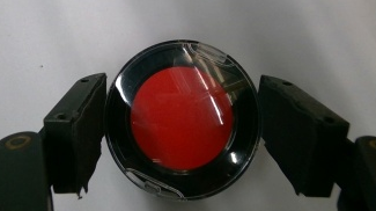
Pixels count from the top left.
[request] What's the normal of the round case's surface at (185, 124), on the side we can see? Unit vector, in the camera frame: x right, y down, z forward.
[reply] (0.13, 0.04, -0.99)
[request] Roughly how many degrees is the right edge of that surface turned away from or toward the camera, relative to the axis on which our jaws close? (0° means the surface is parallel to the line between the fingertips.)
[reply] 0°
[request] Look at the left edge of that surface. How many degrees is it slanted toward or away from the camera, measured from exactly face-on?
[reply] Toward by 7°
